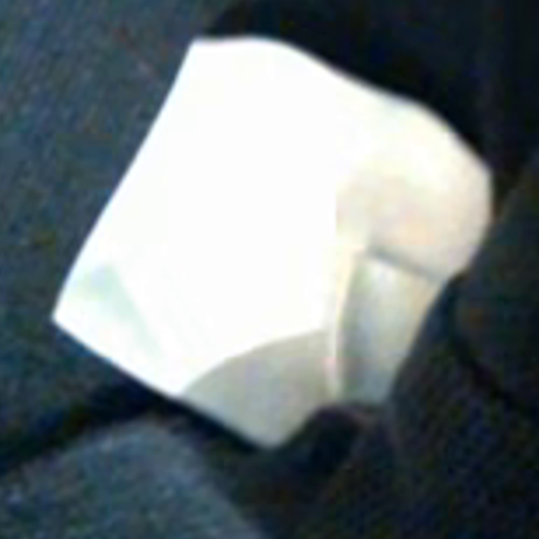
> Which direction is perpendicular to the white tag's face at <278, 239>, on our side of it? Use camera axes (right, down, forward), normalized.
(-0.27, 0.31, -0.91)
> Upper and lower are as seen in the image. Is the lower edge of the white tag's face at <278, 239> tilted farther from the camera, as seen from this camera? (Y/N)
Y
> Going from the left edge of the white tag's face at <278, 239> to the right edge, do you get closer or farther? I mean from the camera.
Closer.
